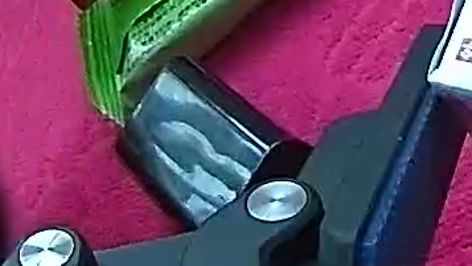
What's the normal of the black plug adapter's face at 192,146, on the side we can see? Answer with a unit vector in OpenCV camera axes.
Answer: [-0.64, -0.37, -0.68]
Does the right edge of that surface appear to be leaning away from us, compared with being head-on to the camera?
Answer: nope
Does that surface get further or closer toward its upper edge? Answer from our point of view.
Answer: further
